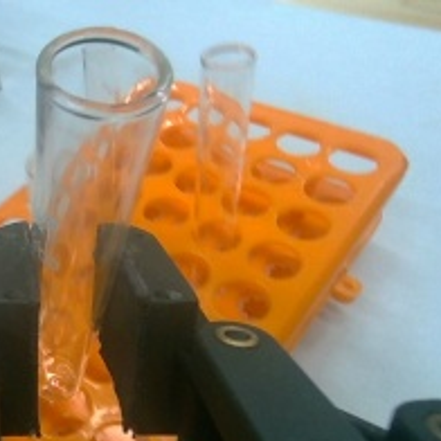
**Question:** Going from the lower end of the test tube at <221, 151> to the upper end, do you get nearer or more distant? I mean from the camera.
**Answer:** nearer

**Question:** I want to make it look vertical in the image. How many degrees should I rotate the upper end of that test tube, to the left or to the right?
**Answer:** turn it to the left by 4°

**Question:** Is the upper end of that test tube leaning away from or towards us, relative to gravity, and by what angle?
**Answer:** towards us by 1°

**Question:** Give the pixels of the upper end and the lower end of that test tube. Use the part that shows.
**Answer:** <229, 43> and <214, 250>

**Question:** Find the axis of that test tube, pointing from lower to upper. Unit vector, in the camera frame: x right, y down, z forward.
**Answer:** [0.04, -0.71, -0.71]

